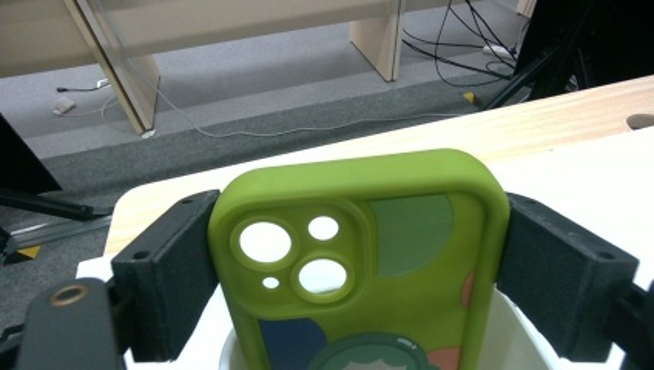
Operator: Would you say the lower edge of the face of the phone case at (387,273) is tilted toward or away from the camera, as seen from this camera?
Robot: away from the camera
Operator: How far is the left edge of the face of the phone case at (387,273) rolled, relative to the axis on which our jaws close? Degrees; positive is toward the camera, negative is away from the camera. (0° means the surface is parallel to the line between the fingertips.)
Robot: 3
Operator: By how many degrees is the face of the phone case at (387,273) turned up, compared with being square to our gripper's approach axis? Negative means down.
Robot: -5
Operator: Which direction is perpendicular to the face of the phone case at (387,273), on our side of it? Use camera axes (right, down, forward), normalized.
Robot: (0.06, 0.39, -0.92)
